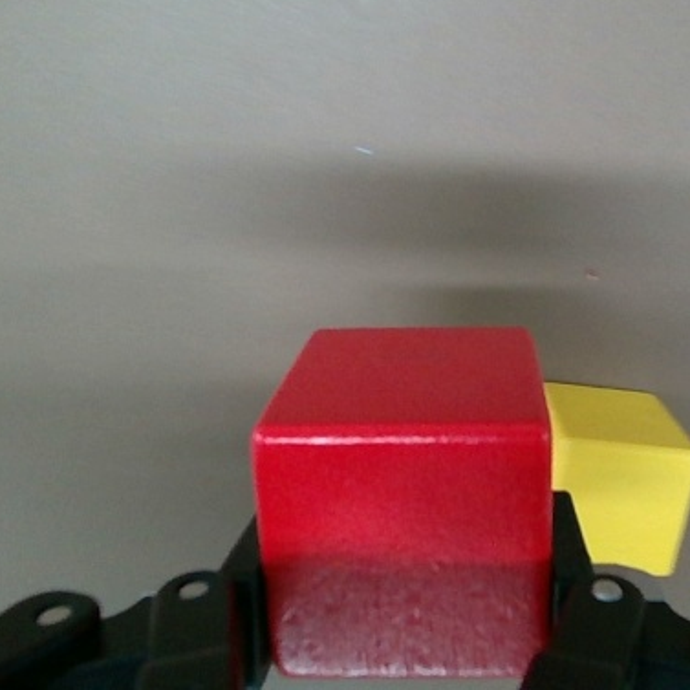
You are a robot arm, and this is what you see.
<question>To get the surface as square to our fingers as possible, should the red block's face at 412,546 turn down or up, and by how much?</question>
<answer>turn it up by 4 degrees</answer>
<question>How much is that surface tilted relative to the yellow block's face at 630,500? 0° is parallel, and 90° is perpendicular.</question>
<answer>6 degrees</answer>
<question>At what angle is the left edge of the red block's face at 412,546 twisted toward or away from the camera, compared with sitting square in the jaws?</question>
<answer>away by 1 degree</answer>
